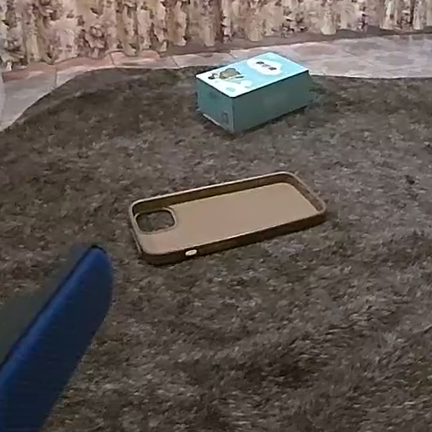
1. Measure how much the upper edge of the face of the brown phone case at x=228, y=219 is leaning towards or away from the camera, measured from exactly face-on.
away by 56°
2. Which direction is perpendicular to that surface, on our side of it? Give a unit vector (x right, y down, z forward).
(-0.05, -0.83, -0.55)
